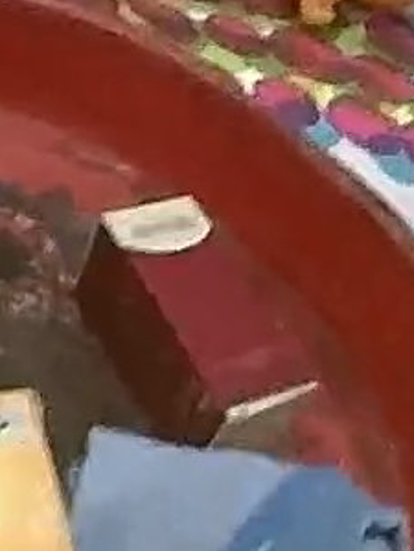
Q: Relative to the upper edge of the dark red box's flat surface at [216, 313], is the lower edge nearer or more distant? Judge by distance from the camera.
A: Nearer
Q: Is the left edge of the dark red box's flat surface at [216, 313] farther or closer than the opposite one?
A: Closer
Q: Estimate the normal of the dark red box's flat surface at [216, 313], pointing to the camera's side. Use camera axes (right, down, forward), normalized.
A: x=0.33, y=-0.67, z=-0.67
